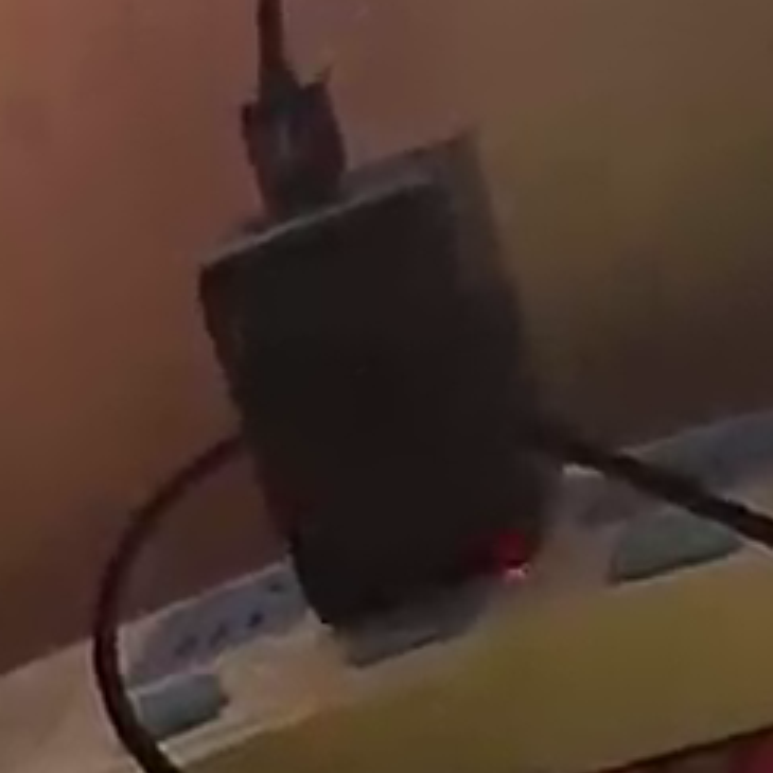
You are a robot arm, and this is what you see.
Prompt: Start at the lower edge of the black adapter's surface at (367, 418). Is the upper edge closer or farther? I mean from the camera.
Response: closer

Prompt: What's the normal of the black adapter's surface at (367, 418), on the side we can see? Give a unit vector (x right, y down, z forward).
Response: [-0.02, 0.26, -0.96]

